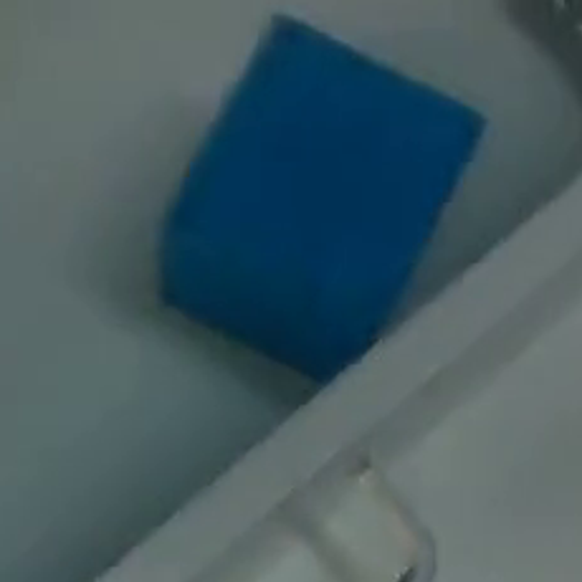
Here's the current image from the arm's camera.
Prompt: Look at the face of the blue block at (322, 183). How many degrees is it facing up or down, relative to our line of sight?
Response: 28 degrees up

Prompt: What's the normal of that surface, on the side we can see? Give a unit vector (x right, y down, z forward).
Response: (-0.01, -0.42, -0.91)

